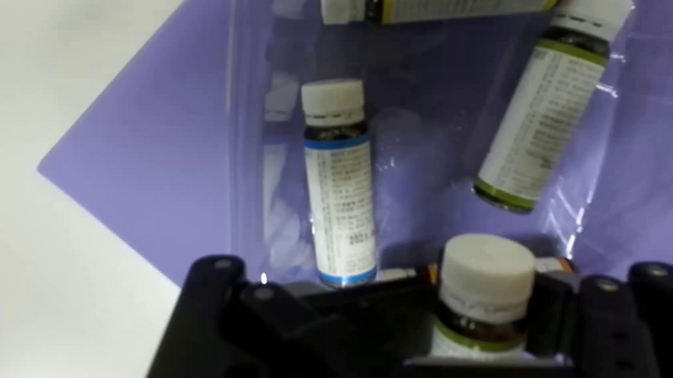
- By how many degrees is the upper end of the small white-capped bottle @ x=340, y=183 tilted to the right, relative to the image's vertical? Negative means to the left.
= -4
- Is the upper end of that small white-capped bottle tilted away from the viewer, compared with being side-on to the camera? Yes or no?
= No
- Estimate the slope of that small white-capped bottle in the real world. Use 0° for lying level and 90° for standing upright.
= 1 degree
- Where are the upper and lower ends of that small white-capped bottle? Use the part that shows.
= x=333, y=79 and x=347, y=286
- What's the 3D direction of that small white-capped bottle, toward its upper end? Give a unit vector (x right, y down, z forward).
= x=-0.07, y=-0.95, z=-0.29
